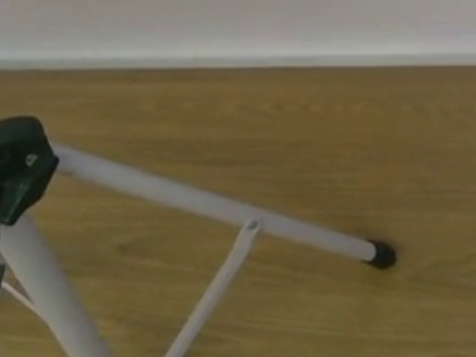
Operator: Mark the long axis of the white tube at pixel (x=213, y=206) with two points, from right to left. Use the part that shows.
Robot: (x=375, y=254) and (x=49, y=156)
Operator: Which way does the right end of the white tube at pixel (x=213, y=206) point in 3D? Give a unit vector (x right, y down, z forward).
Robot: (0.68, 0.24, 0.70)
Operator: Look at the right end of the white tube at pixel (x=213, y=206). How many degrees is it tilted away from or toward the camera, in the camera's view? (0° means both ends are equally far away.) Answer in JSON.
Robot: {"direction": "away", "degrees": 46}
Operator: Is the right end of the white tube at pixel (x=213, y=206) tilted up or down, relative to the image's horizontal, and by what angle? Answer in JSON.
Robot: {"direction": "down", "degrees": 17}
